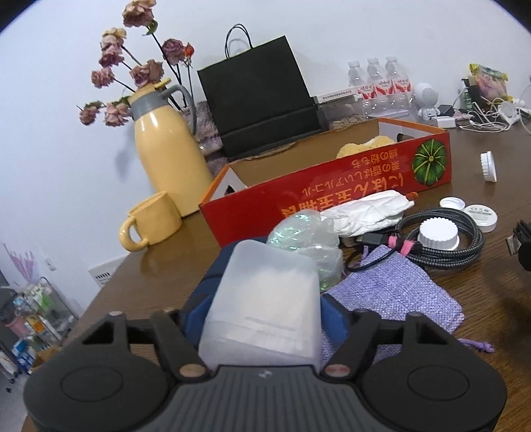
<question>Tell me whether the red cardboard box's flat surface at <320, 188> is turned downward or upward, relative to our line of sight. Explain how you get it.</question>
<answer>Normal (right, down, forward): x=0.01, y=0.44, z=-0.90
Result: downward</answer>
